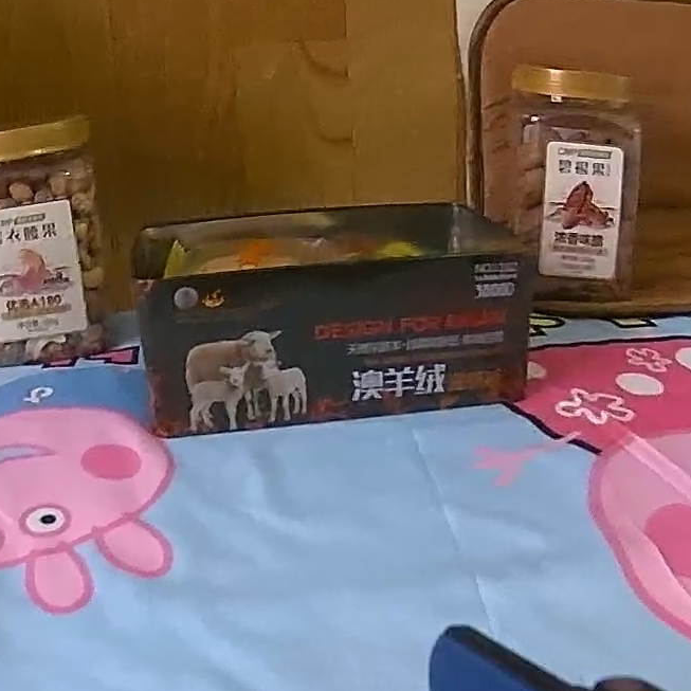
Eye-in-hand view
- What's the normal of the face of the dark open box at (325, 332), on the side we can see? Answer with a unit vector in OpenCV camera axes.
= x=0.21, y=0.36, z=-0.91
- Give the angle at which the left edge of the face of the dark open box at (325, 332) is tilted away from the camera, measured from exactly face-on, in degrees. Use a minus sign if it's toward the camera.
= -11
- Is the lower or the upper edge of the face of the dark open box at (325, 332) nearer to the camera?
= Upper
